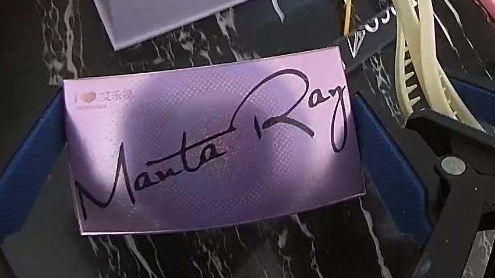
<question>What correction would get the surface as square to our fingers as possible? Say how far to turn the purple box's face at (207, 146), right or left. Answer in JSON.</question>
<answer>{"turn": "left", "degrees": 2}</answer>
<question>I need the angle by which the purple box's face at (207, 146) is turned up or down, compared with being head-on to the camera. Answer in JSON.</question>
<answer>{"direction": "down", "degrees": 5}</answer>
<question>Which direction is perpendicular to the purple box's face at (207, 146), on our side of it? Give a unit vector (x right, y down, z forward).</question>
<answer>(0.15, 0.06, -0.99)</answer>
